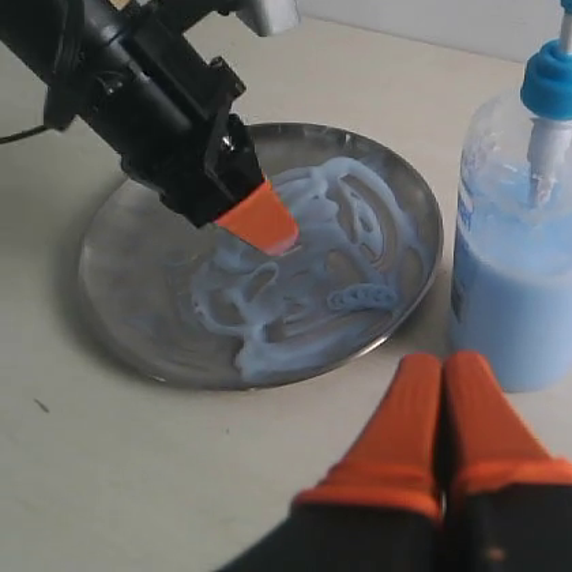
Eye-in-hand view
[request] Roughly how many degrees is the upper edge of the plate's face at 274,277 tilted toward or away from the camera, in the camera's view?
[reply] 39° away from the camera.
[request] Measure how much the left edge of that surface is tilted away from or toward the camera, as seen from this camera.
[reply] 12° away from the camera.
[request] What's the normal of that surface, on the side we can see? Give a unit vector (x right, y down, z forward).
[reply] (-0.15, -0.61, -0.78)
